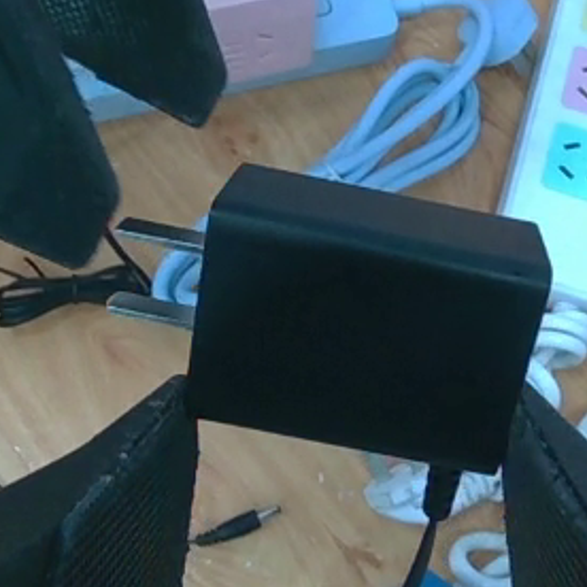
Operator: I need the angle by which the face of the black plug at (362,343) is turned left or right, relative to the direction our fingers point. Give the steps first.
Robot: Normal (right, down, forward): [-0.15, 0.33, -0.93]
Fingers: [0.07, -0.77, 0.63]
Result: 3° left
